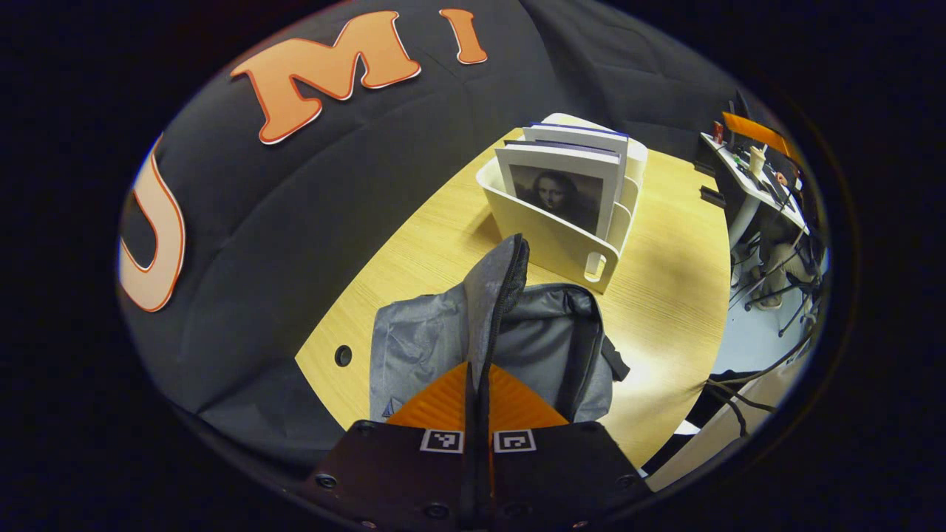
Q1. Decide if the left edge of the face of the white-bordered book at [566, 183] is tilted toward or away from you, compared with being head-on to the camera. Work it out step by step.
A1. Normal (right, down, forward): [-0.59, 0.73, -0.35]
Result: Away.

